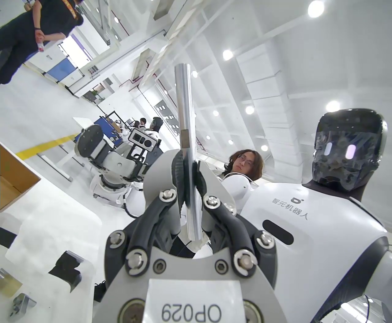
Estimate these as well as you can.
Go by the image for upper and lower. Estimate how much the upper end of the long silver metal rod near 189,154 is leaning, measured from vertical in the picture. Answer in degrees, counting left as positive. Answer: 4
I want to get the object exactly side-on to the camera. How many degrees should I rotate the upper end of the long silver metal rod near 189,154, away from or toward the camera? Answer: turn it away from the camera by 8°
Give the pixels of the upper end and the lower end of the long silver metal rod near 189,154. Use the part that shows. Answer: 182,63 and 195,240
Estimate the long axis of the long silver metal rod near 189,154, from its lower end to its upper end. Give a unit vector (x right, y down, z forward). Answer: x=-0.07, y=-0.99, z=-0.14
